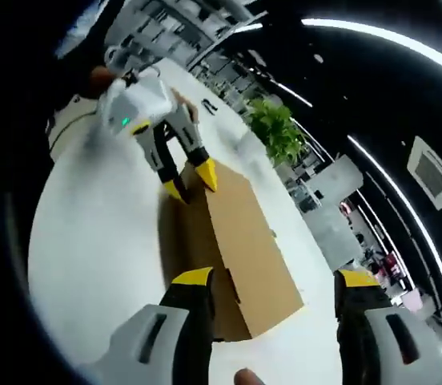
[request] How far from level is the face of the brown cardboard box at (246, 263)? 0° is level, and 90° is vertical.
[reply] 1 degree
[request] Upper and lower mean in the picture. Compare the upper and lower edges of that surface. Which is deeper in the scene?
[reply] the upper edge
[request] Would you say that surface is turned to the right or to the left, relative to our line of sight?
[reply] to the right
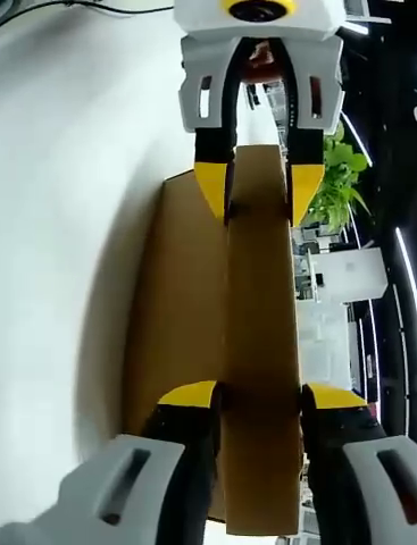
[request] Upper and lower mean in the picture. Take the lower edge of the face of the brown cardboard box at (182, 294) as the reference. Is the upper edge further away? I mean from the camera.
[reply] yep
